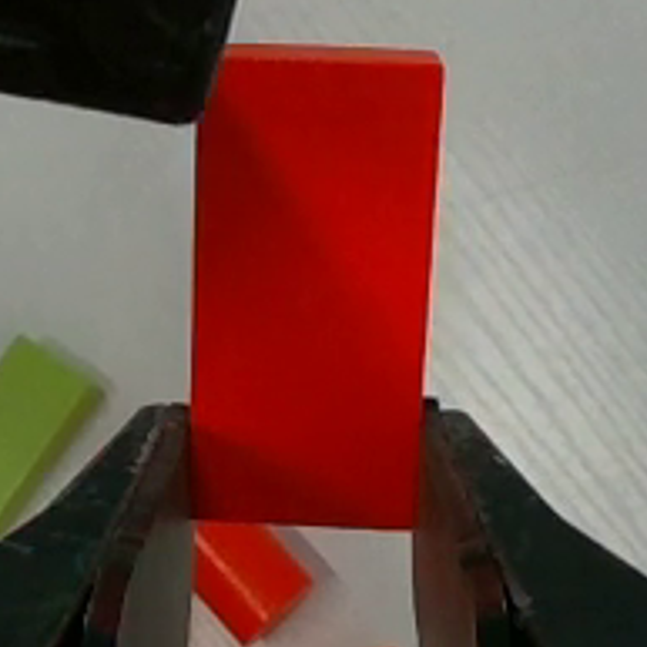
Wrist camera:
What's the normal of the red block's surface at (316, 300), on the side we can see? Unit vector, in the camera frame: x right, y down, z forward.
x=-0.05, y=0.28, z=-0.96
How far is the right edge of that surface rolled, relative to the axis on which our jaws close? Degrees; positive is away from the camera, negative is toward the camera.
-3
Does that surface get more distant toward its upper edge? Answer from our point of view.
no
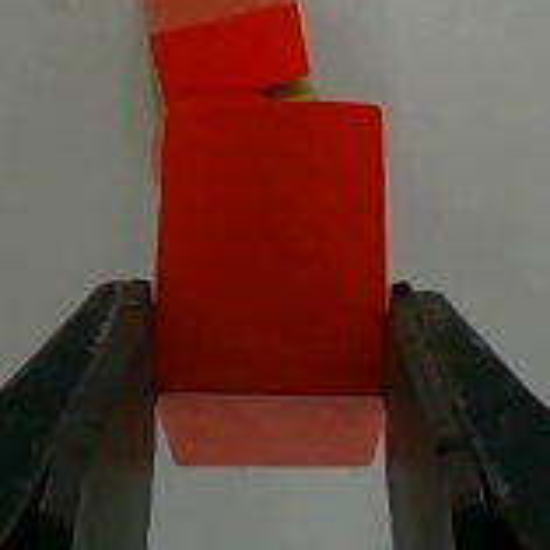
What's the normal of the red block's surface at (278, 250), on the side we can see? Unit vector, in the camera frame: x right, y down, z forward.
x=0.04, y=-0.24, z=-0.97
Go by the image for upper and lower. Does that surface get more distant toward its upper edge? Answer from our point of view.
yes
